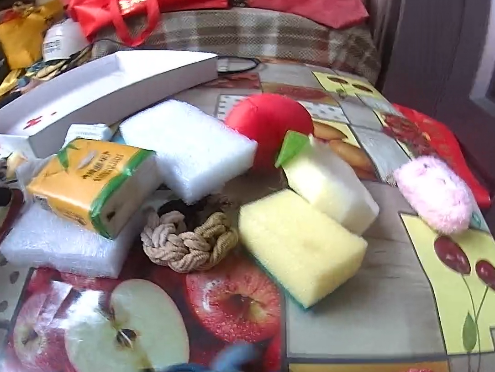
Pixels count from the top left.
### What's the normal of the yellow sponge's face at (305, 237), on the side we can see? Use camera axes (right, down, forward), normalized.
[0.04, -0.77, -0.64]

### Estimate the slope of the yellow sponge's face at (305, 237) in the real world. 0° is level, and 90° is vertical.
2°

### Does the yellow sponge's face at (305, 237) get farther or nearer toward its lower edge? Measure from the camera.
nearer

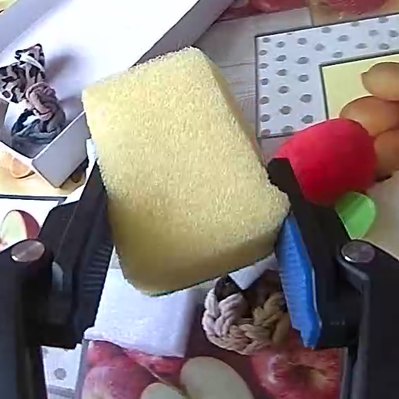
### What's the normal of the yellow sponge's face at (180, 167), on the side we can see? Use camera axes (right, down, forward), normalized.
[-0.13, -0.35, -0.93]

